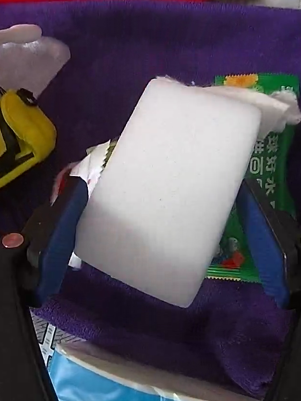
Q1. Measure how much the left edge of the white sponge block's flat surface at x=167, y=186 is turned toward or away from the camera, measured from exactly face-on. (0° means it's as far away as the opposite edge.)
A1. Away from the camera by 5°

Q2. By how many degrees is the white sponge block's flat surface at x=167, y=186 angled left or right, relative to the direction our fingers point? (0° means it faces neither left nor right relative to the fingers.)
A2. Left by 8°

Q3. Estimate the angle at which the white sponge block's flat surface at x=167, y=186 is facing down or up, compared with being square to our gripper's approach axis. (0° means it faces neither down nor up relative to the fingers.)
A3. Up by 40°

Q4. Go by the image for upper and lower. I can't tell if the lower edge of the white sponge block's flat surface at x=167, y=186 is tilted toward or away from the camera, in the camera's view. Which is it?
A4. Toward the camera

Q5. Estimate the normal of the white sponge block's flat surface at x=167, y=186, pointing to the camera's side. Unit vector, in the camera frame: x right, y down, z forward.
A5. [-0.14, -0.12, -0.98]

